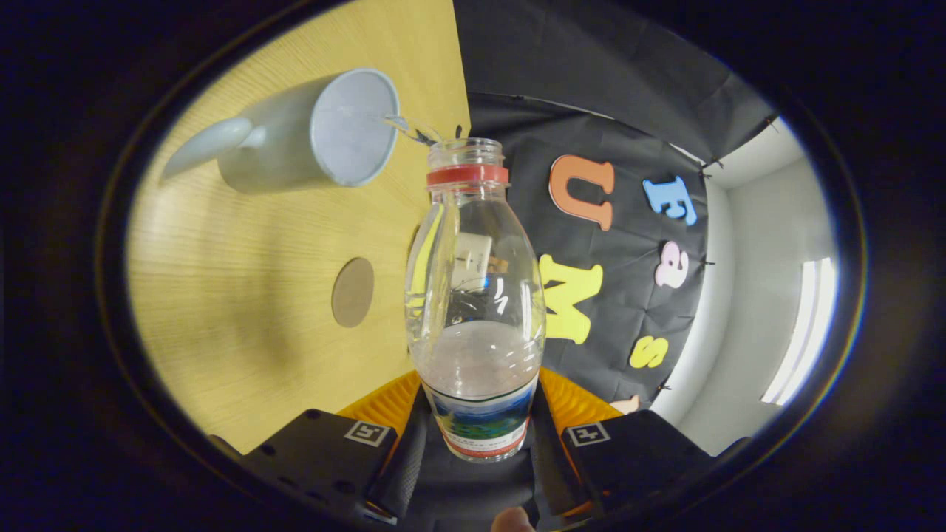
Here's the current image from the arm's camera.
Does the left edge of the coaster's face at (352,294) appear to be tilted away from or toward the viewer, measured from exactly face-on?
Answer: Toward.
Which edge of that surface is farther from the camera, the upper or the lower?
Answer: Lower.
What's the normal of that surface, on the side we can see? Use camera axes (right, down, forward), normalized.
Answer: (0.98, 0.19, -0.10)
